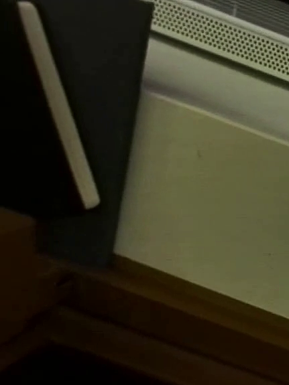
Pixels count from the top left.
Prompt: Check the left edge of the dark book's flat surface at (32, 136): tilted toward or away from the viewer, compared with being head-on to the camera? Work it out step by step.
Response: Normal (right, down, forward): [-0.56, 0.27, -0.78]
Result: Away

